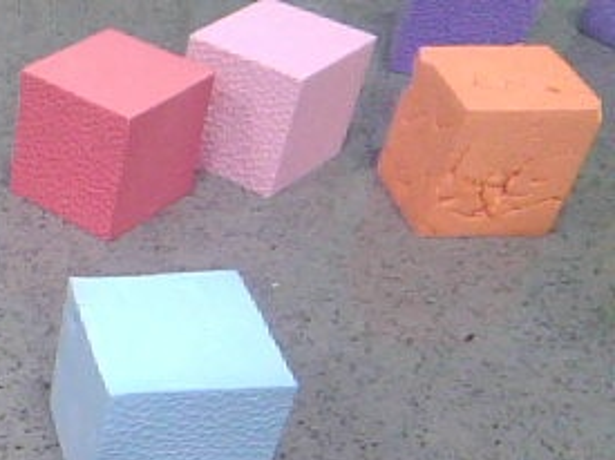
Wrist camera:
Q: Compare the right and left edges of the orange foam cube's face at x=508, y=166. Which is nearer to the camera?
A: Left.
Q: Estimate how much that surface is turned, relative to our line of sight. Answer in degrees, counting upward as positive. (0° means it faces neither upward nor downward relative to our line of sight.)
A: -36
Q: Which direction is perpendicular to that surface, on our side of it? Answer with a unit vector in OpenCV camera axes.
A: [0.27, 0.57, -0.77]
